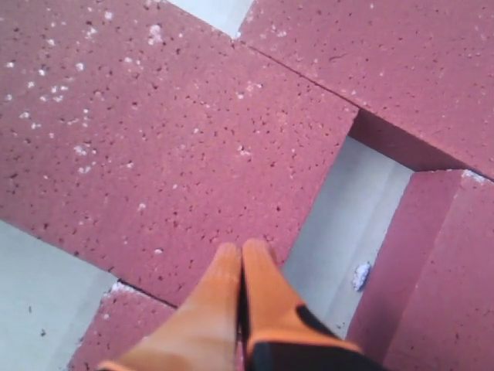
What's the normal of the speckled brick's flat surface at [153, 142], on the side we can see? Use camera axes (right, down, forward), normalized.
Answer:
[0.12, -0.01, -0.99]
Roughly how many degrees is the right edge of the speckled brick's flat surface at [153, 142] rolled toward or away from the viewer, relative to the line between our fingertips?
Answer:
away by 5 degrees
